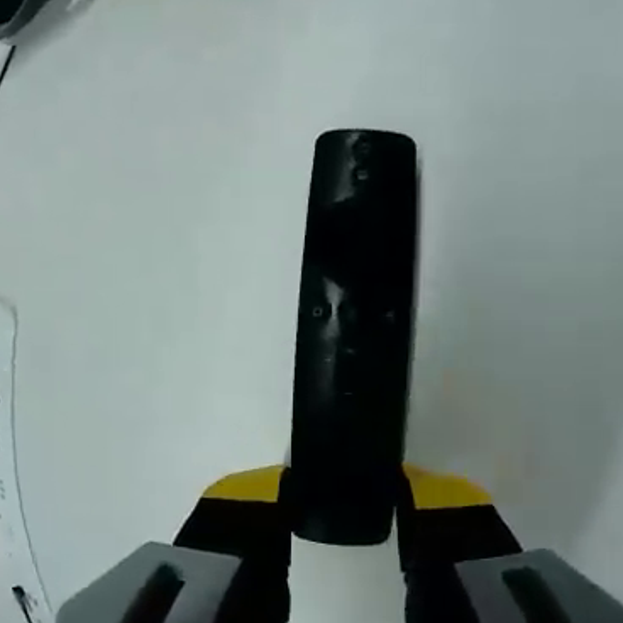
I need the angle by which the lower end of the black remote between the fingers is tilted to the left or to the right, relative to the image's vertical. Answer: 4° to the left
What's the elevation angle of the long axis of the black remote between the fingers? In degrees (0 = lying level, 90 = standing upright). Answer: 1°
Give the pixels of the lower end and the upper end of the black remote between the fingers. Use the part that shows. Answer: column 337, row 544 and column 367, row 130
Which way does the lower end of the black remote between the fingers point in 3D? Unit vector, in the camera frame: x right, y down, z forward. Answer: x=-0.08, y=1.00, z=-0.02
